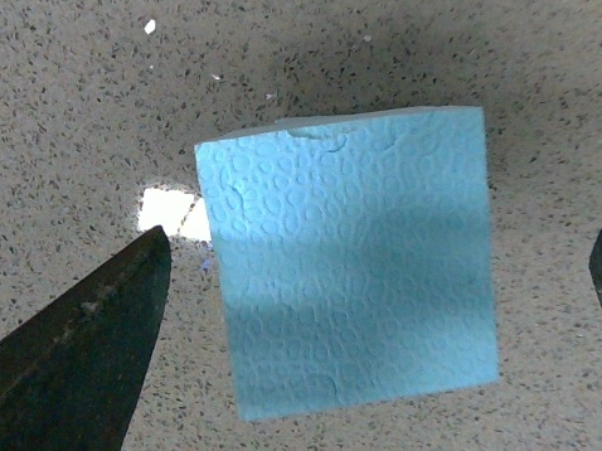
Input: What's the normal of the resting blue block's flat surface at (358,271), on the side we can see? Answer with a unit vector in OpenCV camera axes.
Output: (0.05, 0.20, -0.98)
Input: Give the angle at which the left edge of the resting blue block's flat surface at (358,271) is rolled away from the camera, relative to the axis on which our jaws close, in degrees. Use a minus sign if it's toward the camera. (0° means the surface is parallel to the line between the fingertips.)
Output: -5
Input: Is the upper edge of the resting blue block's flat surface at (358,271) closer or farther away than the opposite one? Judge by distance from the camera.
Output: Closer.
